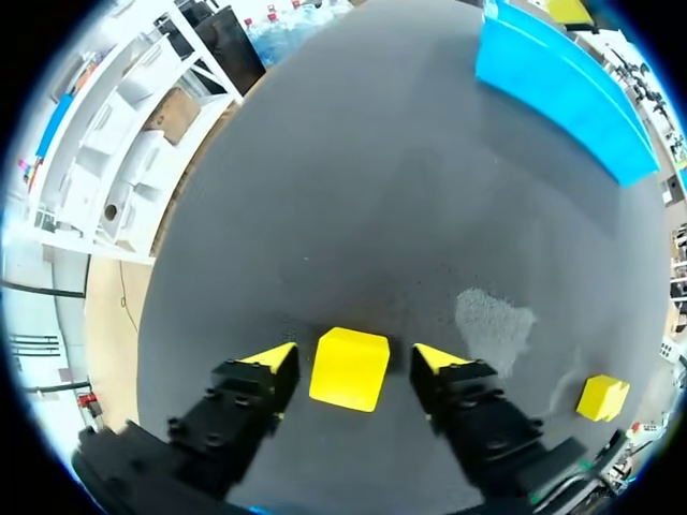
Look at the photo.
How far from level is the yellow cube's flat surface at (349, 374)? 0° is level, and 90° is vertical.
2 degrees
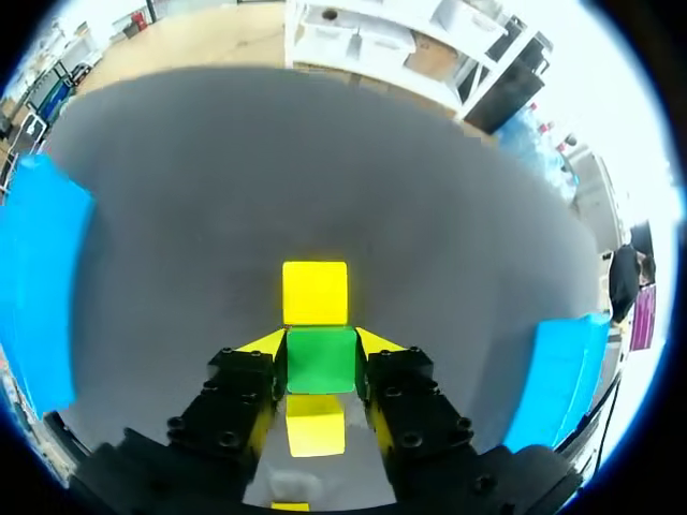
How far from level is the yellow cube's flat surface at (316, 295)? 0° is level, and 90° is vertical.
7 degrees
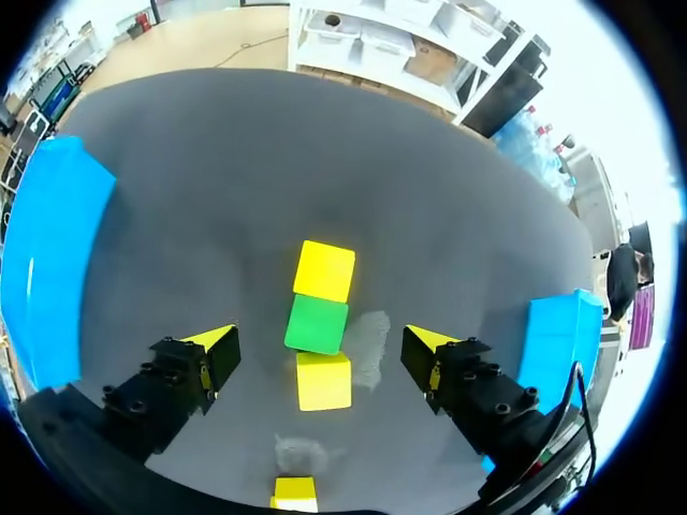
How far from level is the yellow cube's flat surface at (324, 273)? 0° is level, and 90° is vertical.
1 degree
